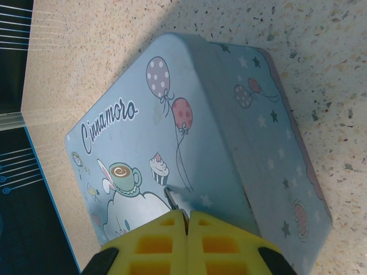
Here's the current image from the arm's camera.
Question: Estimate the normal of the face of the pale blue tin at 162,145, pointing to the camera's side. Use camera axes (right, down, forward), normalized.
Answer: x=-0.70, y=0.21, z=-0.69

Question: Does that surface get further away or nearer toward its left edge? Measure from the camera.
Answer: further away

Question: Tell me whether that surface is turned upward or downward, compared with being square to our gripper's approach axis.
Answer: upward

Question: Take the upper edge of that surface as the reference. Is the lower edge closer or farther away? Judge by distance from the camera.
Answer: farther away

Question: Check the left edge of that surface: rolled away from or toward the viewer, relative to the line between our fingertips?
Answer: away from the viewer

